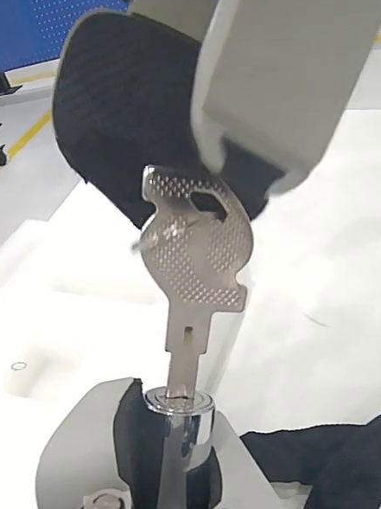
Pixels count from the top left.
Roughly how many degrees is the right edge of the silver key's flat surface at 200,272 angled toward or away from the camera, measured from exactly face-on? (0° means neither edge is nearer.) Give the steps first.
Normal (right, down, forward): [0.09, 0.09, -0.99]
Result: away by 6°
